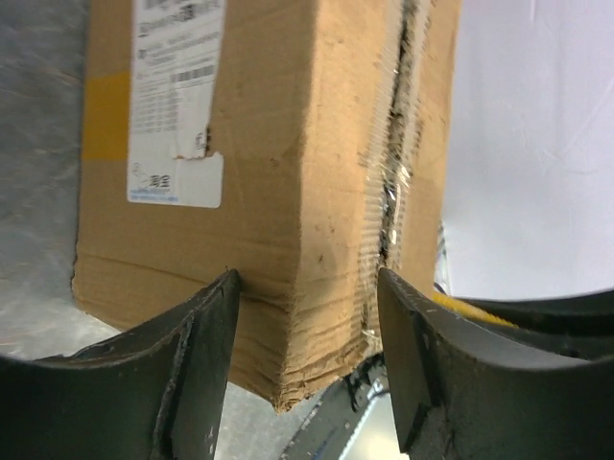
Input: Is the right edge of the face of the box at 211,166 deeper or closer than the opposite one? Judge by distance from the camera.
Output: closer
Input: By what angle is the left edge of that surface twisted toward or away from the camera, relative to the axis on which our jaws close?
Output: away from the camera by 33°
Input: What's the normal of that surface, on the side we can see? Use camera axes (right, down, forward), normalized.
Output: [-0.55, 0.01, -0.83]
